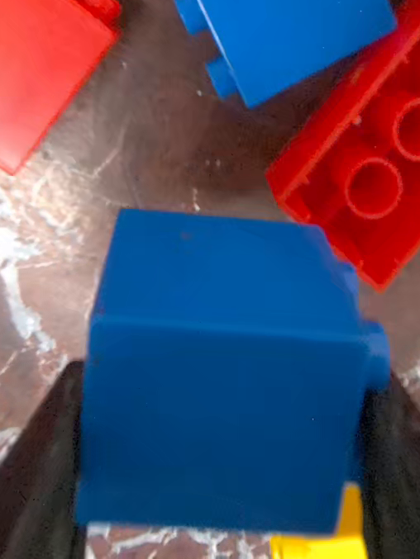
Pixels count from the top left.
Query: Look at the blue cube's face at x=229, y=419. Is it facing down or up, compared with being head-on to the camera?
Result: down
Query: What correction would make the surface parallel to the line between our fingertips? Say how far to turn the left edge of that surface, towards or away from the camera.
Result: turn it away from the camera by 1 deg
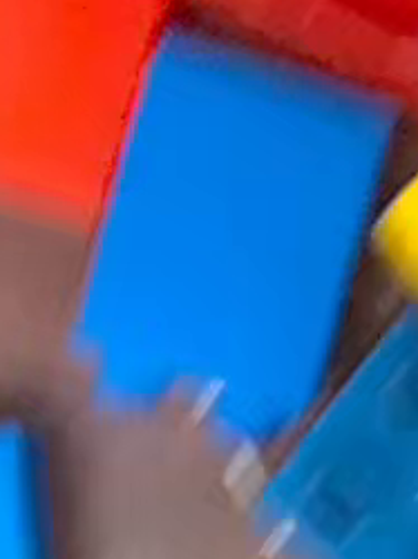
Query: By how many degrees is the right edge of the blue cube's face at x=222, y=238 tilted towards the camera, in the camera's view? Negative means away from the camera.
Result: 6
